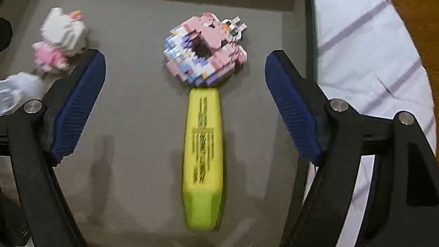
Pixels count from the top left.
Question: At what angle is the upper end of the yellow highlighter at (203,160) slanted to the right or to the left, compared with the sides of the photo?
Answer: 0°

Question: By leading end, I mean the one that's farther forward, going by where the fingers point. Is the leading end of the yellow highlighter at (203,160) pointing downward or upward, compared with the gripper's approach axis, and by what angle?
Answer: Up by 37°

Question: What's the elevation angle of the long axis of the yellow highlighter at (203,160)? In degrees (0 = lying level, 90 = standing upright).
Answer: 2°

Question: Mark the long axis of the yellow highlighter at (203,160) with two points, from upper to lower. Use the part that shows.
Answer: (203,88) and (202,230)

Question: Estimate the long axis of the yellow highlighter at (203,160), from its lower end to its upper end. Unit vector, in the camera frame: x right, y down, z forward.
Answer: (-0.04, -0.99, 0.13)

